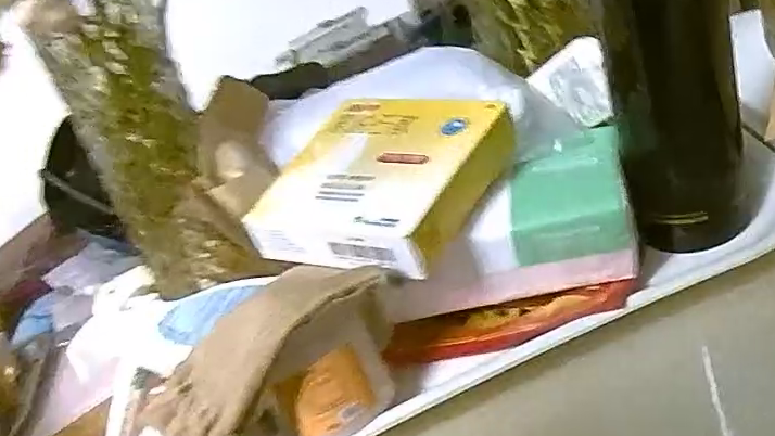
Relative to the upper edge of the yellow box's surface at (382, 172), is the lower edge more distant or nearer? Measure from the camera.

nearer

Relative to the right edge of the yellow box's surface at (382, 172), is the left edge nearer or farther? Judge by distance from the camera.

farther

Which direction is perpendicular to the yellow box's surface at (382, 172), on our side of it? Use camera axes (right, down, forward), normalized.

(-0.36, -0.73, -0.58)

